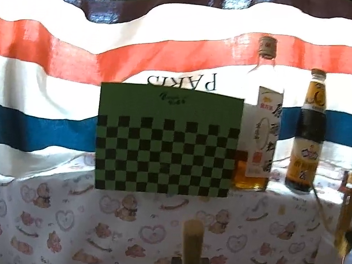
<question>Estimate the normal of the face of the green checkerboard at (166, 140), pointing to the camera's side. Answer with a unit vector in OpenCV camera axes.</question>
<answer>x=0.10, y=0.09, z=-0.99</answer>
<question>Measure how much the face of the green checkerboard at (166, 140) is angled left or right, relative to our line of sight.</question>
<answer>right by 4 degrees</answer>
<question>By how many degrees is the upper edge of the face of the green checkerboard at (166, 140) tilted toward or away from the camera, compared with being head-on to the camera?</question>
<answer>toward by 8 degrees</answer>
